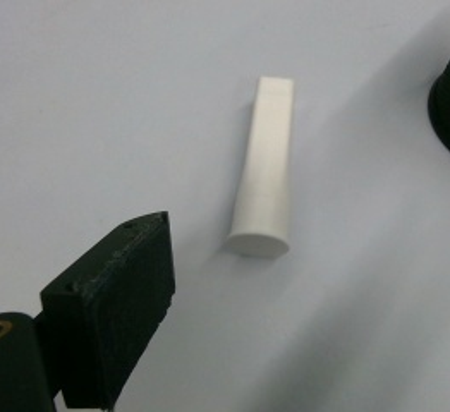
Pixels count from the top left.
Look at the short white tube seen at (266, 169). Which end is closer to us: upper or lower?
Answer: Lower
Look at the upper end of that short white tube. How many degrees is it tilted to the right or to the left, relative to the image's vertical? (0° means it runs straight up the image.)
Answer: Right by 7 degrees
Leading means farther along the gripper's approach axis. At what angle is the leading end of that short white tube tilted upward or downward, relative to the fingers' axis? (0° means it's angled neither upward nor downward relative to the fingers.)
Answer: Up by 43 degrees
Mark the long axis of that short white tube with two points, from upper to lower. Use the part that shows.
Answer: (277, 77) and (255, 257)
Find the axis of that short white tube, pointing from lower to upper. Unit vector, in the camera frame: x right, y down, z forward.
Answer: (0.15, -0.87, 0.47)
